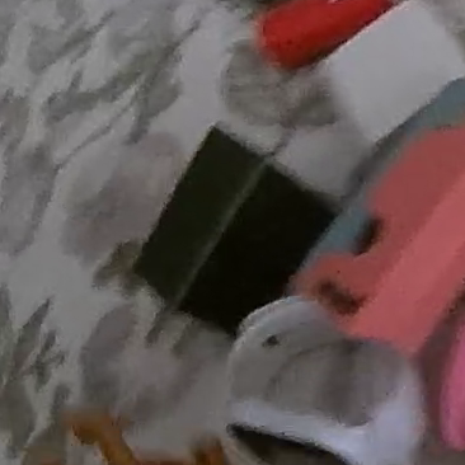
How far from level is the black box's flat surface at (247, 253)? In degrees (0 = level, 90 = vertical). 88°
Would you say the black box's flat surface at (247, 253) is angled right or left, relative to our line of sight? right
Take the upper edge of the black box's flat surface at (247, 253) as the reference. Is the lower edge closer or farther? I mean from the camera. farther
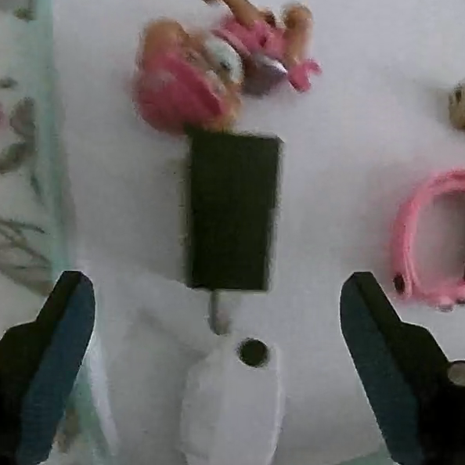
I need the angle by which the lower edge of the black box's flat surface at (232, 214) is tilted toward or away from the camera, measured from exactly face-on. 5° toward
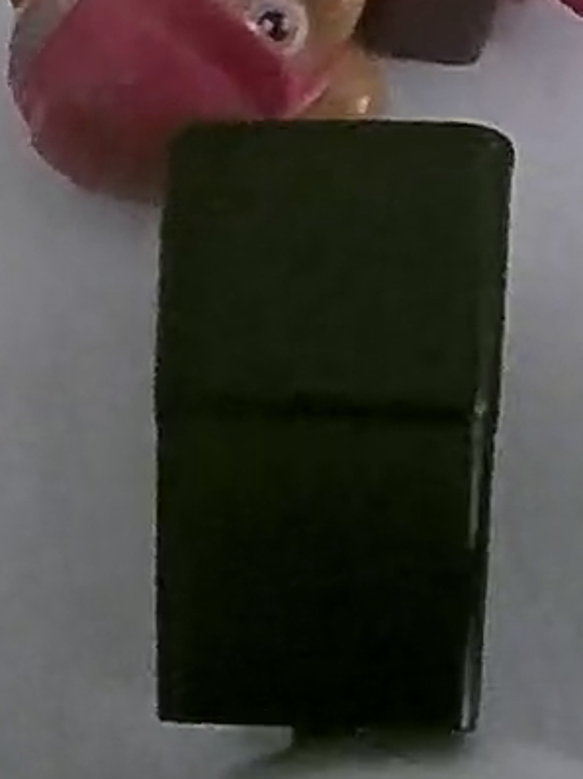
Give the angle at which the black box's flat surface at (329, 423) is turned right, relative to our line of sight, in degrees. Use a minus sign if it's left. -5
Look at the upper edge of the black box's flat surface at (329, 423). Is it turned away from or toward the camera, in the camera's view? away
